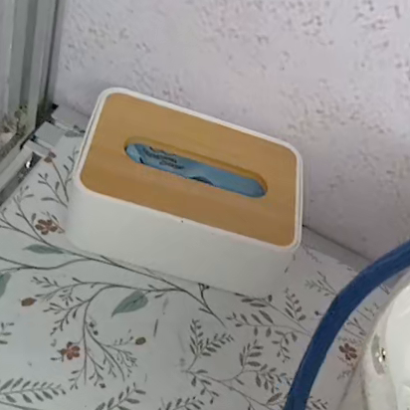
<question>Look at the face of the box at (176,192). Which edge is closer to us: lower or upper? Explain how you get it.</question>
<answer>Normal (right, down, forward): (0.25, -0.65, -0.72)
Result: the lower edge</answer>
